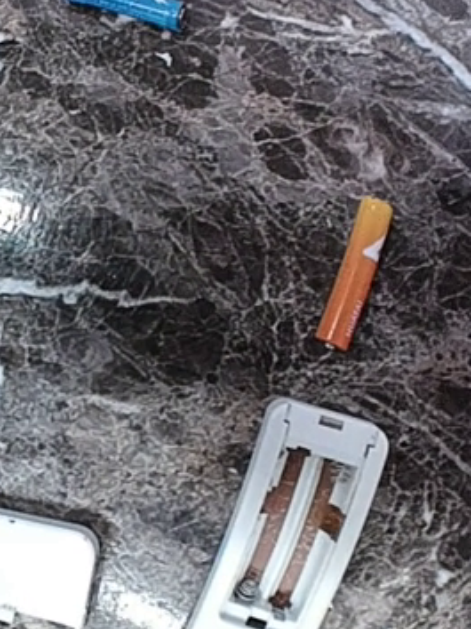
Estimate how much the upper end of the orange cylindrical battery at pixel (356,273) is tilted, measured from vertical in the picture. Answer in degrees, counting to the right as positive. 18
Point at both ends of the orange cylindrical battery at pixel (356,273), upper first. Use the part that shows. (378,200) and (330,345)
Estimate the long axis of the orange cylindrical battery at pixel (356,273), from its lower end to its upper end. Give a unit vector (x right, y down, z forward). x=0.38, y=-0.92, z=0.04
